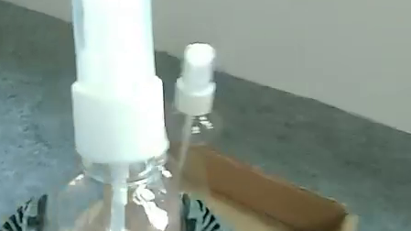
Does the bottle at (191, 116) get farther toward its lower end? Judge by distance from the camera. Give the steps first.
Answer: Ends: lower (183, 187); upper (200, 43)
Axis, upper to lower (right, down, forward): [-0.11, 0.75, 0.66]
Result: Yes
